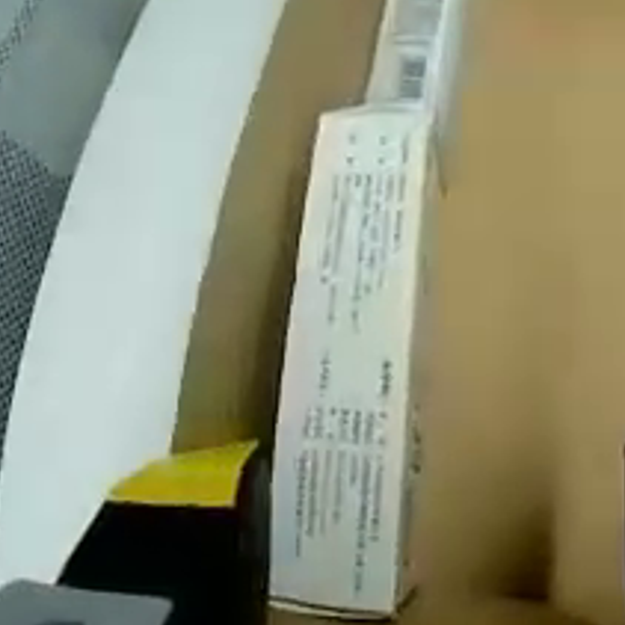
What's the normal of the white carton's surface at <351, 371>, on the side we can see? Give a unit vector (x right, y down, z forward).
x=-0.28, y=-0.27, z=-0.92
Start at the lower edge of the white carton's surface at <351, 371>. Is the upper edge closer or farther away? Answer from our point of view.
farther away
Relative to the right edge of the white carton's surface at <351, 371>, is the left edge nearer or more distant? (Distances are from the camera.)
more distant
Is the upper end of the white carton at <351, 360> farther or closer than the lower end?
farther
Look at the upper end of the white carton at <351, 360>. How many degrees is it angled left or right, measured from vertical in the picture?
right by 6 degrees
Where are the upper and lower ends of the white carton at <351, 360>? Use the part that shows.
<381, 99> and <331, 618>
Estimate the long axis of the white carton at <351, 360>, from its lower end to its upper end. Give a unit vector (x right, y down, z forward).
x=0.13, y=-0.96, z=0.24
